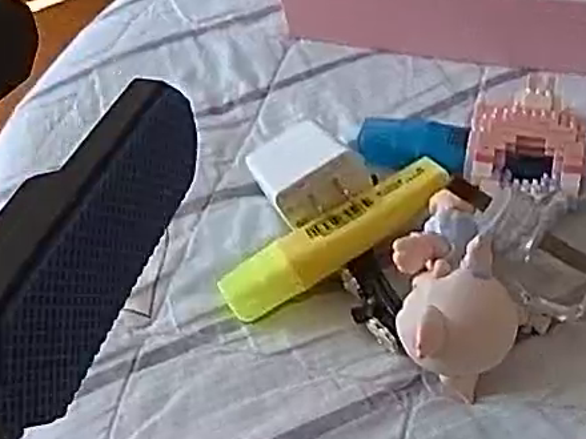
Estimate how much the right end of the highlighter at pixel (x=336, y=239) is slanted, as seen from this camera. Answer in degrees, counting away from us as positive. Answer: 6
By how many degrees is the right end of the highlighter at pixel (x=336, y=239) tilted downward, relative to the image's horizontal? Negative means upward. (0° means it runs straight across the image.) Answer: -31
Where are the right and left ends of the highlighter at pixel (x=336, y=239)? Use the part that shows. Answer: (x=446, y=171) and (x=225, y=303)
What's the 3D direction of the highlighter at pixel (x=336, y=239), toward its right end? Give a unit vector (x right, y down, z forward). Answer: (0.85, -0.52, 0.06)
